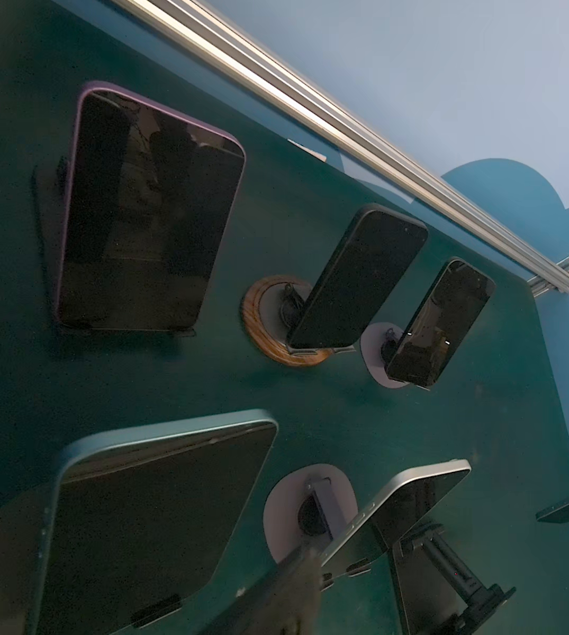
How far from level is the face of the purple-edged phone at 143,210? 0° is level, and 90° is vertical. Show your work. Normal (right, down, forward): x=0.29, y=0.65, z=-0.70
Up: x=0.41, y=-0.41, z=-0.82
Result: 64 degrees.
